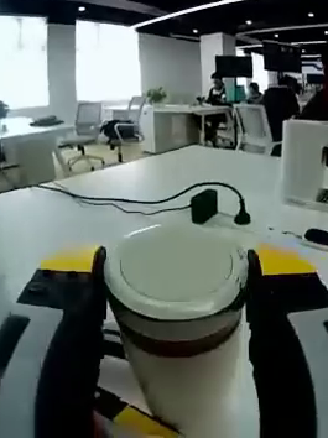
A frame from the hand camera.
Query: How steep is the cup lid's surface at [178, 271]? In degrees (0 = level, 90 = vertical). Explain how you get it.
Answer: Normal (right, down, forward): x=0.00, y=-0.76, z=-0.65
Up: x=-0.03, y=-0.88, z=-0.47
Result: 13°
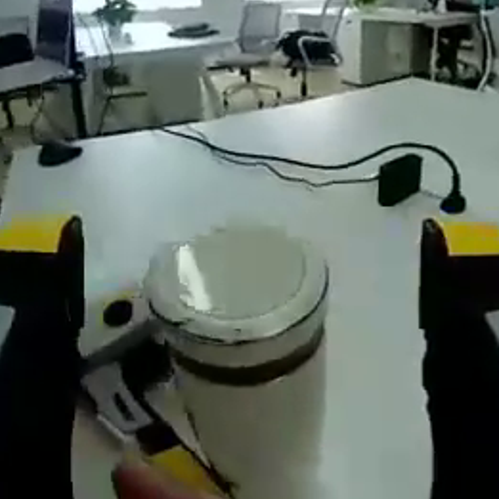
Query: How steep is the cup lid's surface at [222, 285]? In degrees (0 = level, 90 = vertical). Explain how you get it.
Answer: Normal (right, down, forward): x=-0.09, y=-0.76, z=-0.64
Up: x=-0.04, y=-0.80, z=-0.60
Result: 4°
